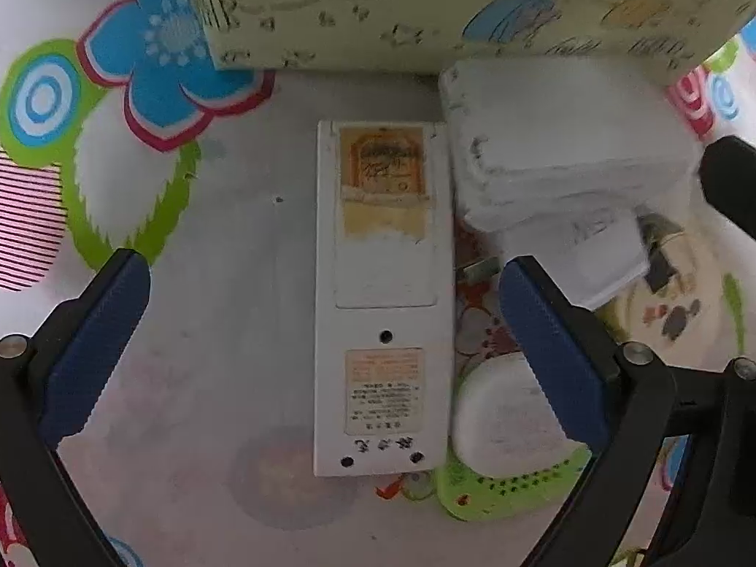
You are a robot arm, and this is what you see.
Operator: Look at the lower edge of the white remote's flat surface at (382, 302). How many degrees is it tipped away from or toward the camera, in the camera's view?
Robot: Away from the camera by 6 deg
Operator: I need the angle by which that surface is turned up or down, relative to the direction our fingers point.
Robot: Up by 31 deg
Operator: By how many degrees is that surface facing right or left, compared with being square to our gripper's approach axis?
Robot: Right by 1 deg
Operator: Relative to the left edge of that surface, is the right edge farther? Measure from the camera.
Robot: Yes
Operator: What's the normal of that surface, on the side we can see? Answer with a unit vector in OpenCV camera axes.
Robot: [0.15, 0.06, -0.99]
